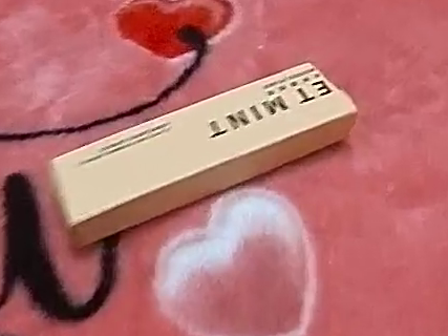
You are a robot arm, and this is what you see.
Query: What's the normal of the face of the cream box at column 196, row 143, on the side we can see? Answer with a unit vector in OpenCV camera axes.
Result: [-0.10, -0.63, -0.77]
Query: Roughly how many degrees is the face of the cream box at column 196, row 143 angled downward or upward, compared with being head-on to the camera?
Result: 42 degrees upward.
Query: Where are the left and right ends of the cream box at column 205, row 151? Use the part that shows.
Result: column 58, row 209 and column 349, row 91
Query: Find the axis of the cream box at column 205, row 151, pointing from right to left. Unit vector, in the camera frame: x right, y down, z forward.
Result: [-0.91, 0.37, -0.17]
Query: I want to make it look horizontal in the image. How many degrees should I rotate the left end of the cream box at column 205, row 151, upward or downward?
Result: Turn it 22 degrees upward.
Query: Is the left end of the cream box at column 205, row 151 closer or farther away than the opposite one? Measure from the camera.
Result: Closer.
